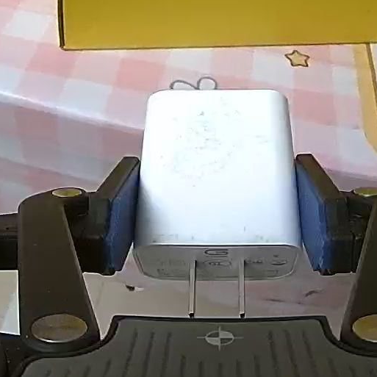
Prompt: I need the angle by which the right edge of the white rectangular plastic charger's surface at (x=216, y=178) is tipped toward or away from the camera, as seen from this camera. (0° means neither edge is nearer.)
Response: 5 deg toward the camera

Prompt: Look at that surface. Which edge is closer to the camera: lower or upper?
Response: the lower edge

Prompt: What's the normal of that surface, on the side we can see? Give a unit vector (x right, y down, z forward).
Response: [-0.11, -0.49, -0.86]

